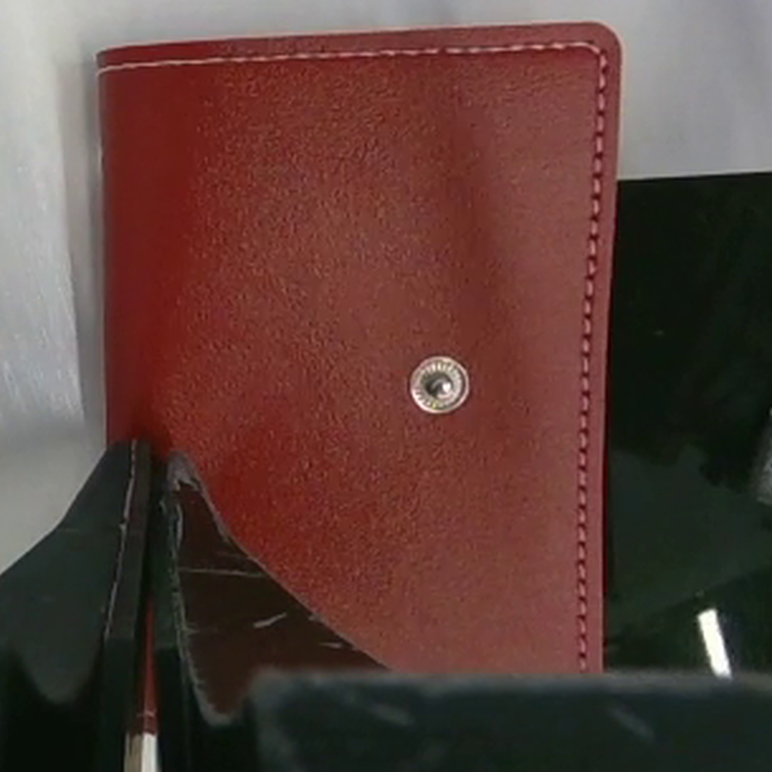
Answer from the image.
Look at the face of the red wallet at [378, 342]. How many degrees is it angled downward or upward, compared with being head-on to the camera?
Down by 9 deg.
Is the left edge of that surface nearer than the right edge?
Yes.
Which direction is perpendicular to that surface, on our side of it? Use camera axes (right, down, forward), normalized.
x=0.22, y=0.20, z=-0.95
